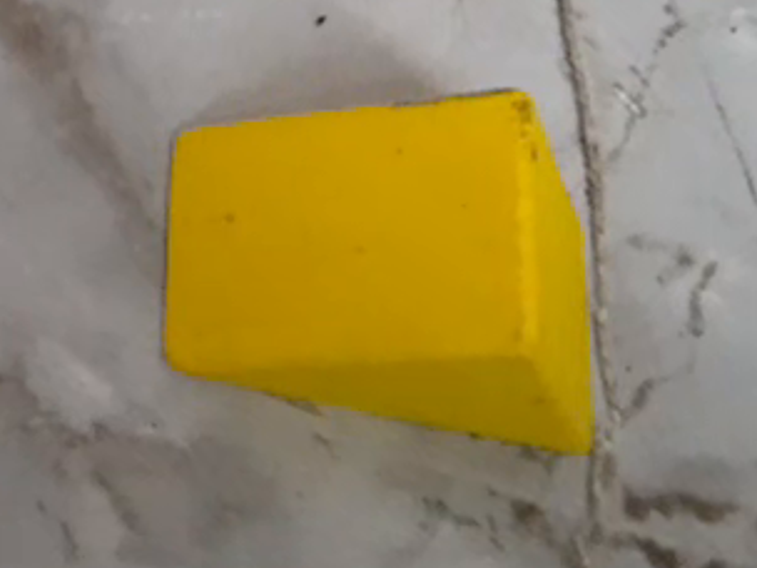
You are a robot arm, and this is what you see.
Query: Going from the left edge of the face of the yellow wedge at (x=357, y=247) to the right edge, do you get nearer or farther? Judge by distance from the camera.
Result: nearer
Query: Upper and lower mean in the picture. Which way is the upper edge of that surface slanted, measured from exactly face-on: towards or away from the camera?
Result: away
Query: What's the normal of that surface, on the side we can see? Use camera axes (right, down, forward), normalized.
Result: x=-0.24, y=-0.32, z=-0.92
